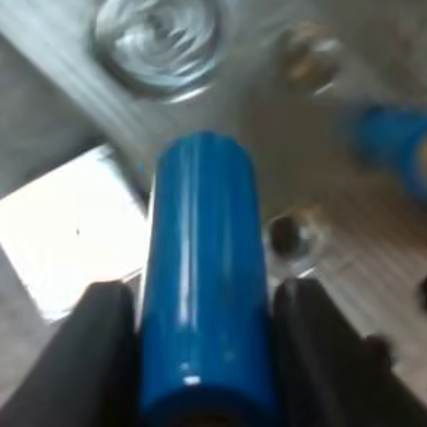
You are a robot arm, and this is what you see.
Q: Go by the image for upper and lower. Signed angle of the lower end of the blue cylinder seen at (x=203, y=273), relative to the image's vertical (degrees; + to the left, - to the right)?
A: -1
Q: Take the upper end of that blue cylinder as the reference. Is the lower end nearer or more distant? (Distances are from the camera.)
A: Nearer.
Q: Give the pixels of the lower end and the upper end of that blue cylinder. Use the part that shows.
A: (x=204, y=425) and (x=202, y=132)
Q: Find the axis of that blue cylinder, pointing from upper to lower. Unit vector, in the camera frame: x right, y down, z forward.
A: [0.01, 0.50, -0.87]
